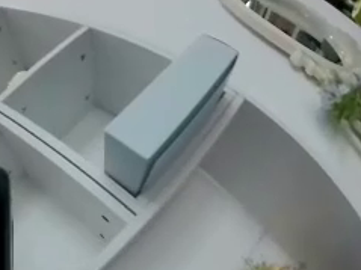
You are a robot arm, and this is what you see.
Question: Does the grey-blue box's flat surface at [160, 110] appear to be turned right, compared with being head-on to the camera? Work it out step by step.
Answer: Normal (right, down, forward): [0.27, -0.57, -0.78]
Result: Yes.

